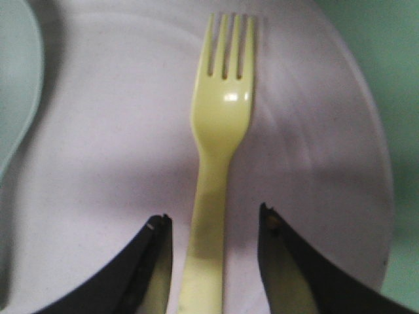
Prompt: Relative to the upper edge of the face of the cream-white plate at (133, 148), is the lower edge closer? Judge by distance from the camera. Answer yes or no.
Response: No

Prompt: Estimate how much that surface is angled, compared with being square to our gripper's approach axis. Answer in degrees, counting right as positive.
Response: -1

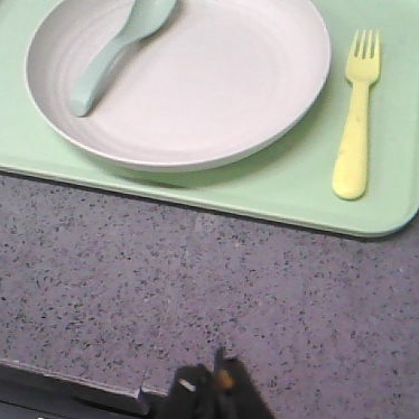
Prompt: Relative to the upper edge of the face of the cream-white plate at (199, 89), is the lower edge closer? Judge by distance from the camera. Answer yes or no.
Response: Yes

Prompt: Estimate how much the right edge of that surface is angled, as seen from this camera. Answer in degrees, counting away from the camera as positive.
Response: -4

